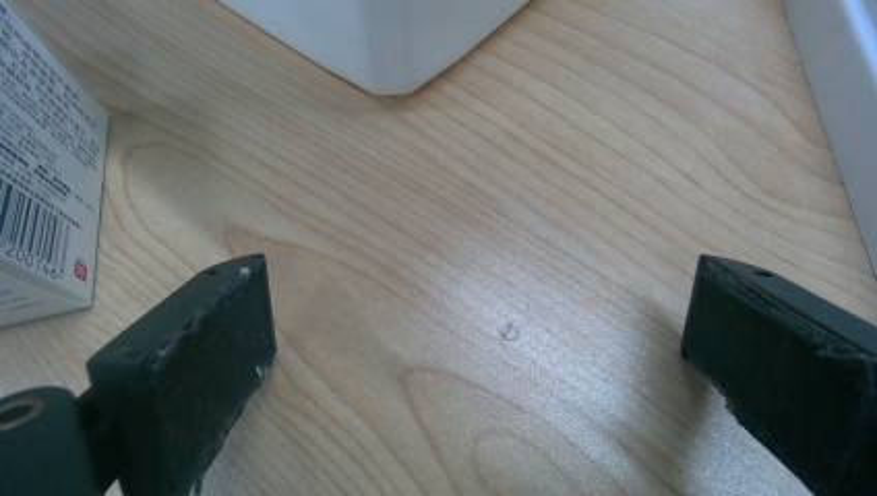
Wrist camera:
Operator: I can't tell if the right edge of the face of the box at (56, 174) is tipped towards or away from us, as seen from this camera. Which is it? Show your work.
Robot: Normal (right, down, forward): [0.97, -0.19, 0.16]
Result: Away from us
